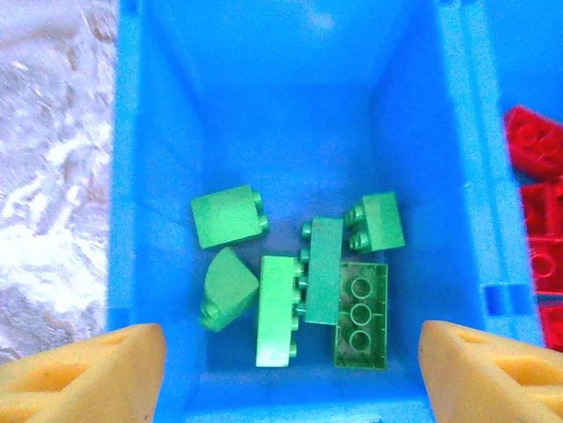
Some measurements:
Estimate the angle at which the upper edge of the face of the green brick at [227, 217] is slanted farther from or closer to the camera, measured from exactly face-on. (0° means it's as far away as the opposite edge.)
Farther from the camera by 9 degrees.
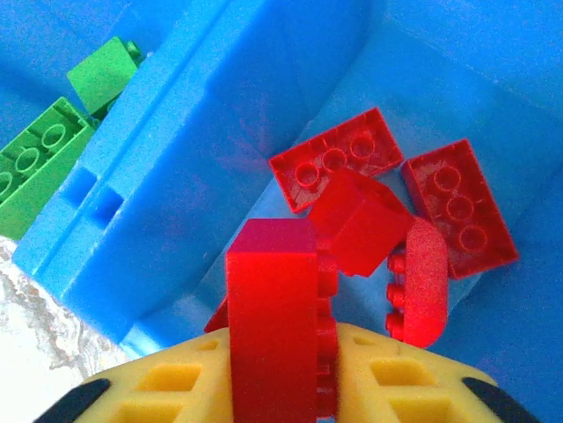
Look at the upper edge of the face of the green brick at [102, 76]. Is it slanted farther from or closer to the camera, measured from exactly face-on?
Farther from the camera.
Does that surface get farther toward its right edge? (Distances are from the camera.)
No.
